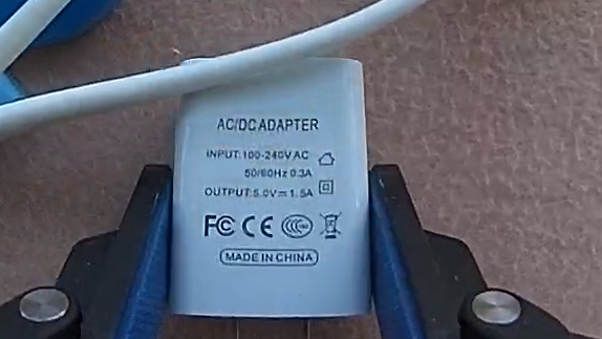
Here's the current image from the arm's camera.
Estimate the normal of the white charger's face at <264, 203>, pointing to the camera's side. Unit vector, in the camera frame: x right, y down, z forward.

[0.00, -0.19, -0.98]

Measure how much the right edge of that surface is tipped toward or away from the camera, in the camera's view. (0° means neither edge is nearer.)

toward by 3 deg

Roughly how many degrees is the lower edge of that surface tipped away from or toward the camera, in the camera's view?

toward by 8 deg

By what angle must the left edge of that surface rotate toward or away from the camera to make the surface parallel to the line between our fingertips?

turn it toward the camera by 3 deg

